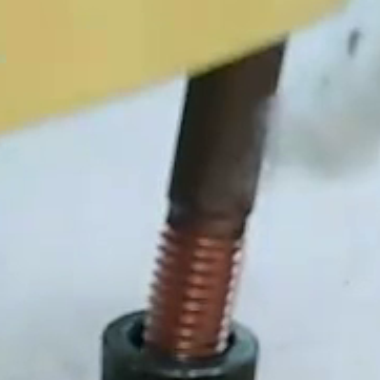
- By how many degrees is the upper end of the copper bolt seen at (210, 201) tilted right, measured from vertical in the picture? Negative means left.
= 11
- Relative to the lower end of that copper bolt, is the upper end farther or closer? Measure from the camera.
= closer
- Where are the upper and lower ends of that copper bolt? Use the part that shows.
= (242, 36) and (180, 360)
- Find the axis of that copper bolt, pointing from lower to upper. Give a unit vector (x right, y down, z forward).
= (0.17, -0.95, -0.27)
